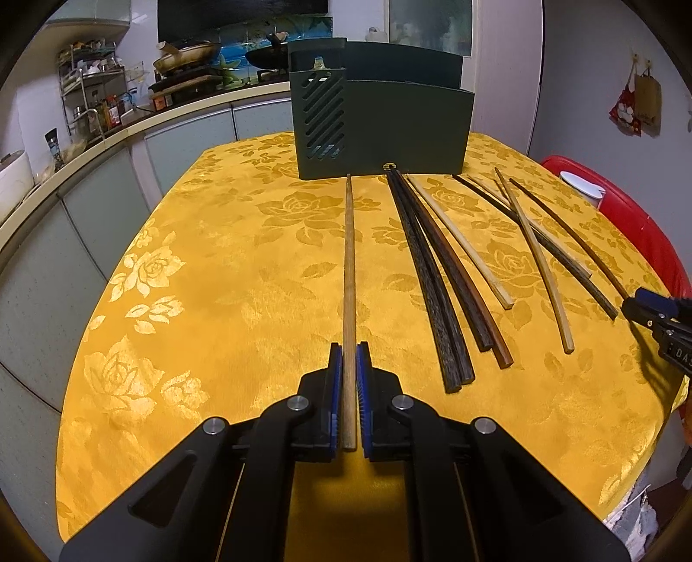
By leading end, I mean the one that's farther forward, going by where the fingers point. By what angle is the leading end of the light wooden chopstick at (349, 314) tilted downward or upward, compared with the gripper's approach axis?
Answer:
29° up
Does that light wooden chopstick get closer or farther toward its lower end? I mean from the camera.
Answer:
closer
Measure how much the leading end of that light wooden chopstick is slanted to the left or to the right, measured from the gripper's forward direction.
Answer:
1° right
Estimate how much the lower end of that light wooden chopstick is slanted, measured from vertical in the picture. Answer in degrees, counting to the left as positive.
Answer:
0
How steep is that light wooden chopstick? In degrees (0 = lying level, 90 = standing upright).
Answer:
2°
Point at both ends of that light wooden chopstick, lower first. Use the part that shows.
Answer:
(349, 451) and (349, 175)
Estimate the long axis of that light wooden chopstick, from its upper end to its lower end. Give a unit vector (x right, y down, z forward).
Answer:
x=-0.01, y=0.68, z=-0.73
